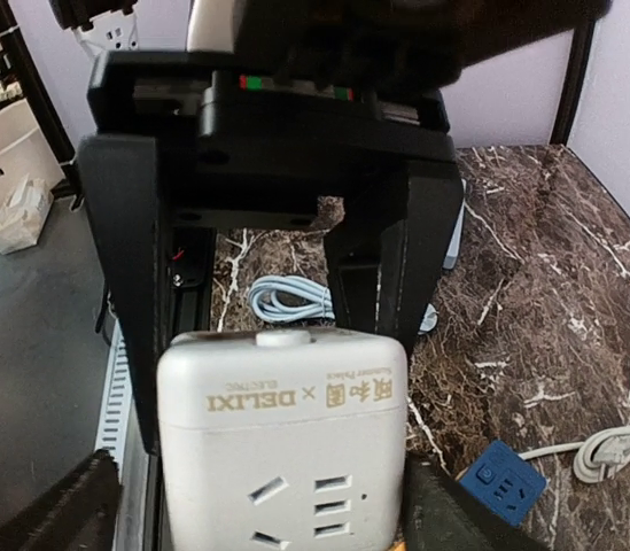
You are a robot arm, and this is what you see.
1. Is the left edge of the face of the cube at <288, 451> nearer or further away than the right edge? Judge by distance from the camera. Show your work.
Normal (right, down, forward): x=0.28, y=-0.06, z=-0.96
Result: Nearer
